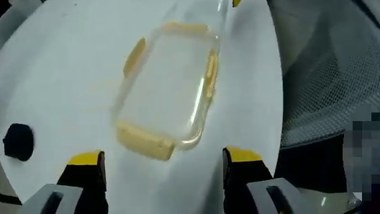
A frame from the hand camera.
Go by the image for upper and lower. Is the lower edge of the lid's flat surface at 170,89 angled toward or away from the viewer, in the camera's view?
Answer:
toward
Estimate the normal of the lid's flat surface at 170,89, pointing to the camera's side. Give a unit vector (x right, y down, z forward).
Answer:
[0.00, -0.39, -0.92]
